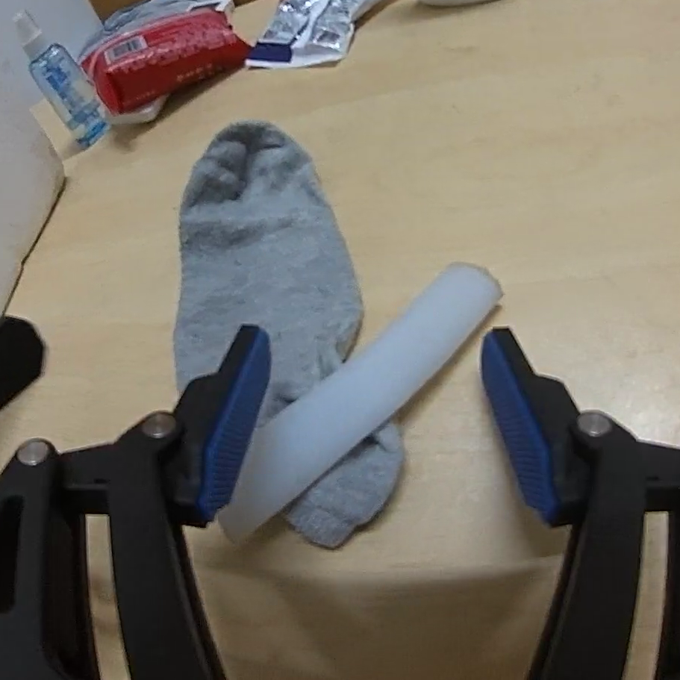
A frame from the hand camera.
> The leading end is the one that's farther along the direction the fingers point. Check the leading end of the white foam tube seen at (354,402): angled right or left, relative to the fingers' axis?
Right.
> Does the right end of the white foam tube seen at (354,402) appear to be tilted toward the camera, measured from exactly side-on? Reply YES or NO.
NO
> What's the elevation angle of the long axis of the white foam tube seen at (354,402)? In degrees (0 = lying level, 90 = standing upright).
11°.
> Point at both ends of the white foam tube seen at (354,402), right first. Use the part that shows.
(487,272) and (213,520)
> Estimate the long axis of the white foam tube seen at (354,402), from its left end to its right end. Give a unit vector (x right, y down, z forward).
(0.73, -0.64, 0.24)
